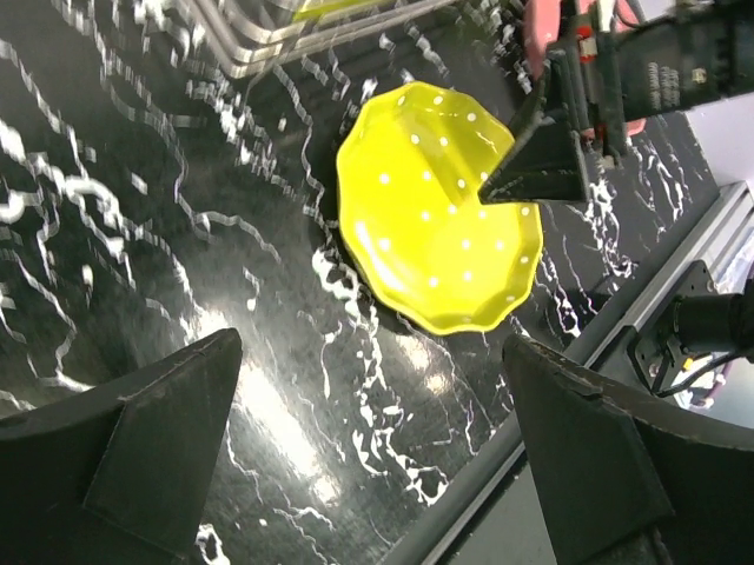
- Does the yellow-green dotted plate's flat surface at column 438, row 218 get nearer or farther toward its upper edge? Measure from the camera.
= Farther
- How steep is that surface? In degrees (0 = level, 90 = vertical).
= 3°
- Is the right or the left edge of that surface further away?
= The right edge
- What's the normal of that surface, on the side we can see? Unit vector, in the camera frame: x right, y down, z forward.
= [0.46, -0.11, -0.88]
